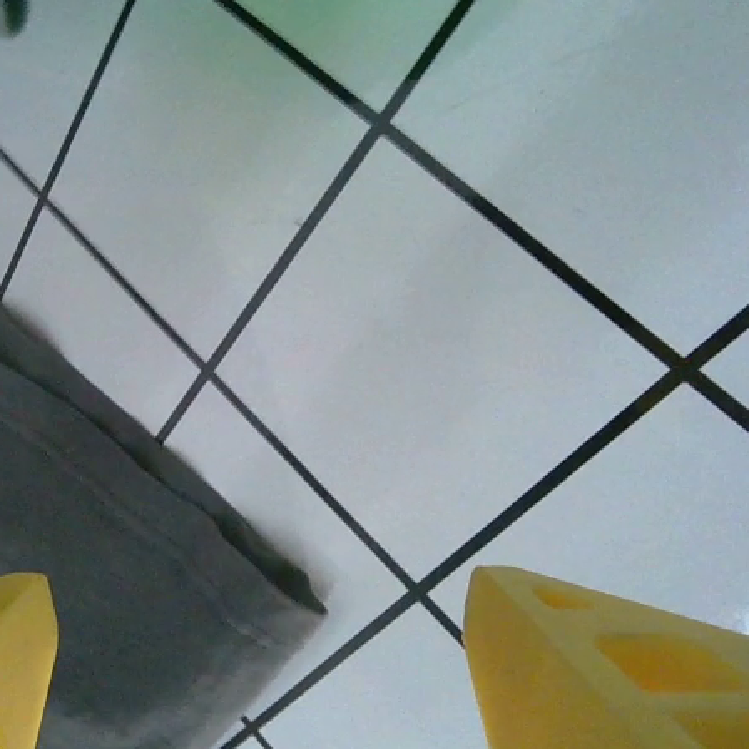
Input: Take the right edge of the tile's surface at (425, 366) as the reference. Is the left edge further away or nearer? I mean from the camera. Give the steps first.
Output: Normal (right, down, forward): (-0.36, 0.20, -0.91)
Result: further away
